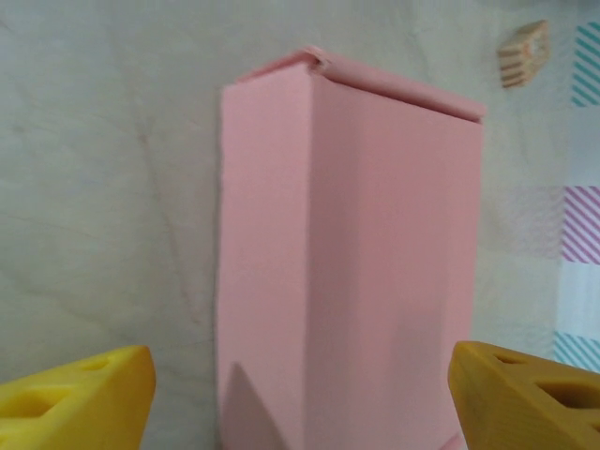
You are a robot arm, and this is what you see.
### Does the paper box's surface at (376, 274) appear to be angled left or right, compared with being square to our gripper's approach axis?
Right.

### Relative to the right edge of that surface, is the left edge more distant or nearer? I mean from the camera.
Nearer.

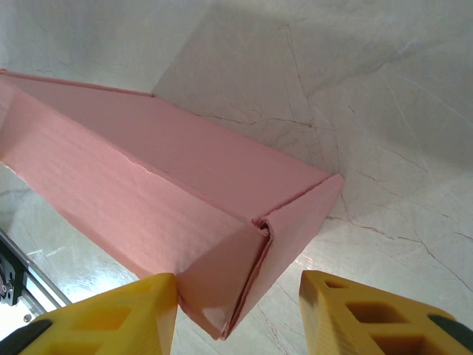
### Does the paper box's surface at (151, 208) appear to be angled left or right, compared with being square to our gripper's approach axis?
Left.

